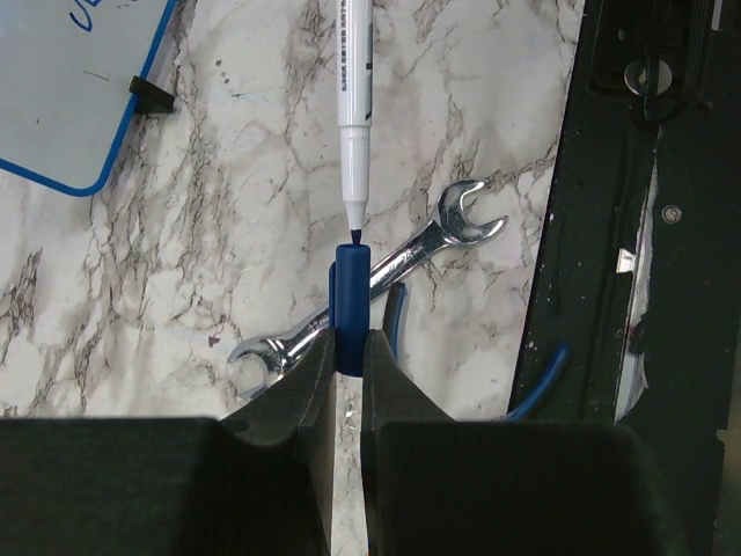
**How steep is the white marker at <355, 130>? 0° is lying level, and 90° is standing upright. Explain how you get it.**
Ends: upper <353, 0>; lower <357, 242>
Axis, lower to upper (right, down, forward): x=-0.01, y=-0.96, z=-0.28
Up: x=-0.15, y=-0.19, z=-0.97
Result: 27°

